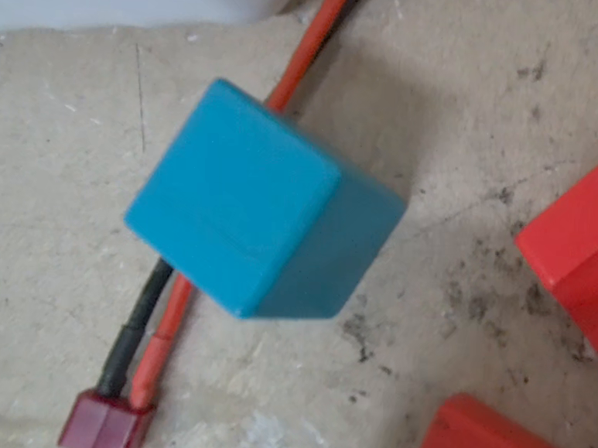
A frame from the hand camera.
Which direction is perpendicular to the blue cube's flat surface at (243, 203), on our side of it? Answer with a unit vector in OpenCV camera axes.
(-0.50, -0.10, -0.86)

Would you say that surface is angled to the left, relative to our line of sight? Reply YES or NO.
YES

